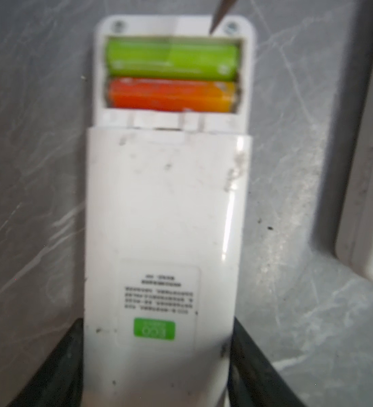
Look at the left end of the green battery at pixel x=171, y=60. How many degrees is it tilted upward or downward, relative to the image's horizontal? upward by 4°
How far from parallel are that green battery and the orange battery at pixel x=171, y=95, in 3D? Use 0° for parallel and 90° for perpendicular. 1°
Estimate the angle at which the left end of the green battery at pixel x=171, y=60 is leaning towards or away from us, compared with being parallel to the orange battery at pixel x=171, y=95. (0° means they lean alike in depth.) 0°
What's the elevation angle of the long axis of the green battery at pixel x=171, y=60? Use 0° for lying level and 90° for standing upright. 0°
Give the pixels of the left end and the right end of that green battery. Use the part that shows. x=105, y=55 and x=238, y=64
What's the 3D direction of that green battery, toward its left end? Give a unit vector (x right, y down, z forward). x=-0.99, y=-0.11, z=-0.06
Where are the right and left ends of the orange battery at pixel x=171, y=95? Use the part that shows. x=236, y=98 and x=107, y=92
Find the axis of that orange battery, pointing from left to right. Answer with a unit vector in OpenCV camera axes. x=1.00, y=0.09, z=0.05
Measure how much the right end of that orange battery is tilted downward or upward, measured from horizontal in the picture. downward by 3°
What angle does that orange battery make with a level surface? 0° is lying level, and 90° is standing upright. 0°
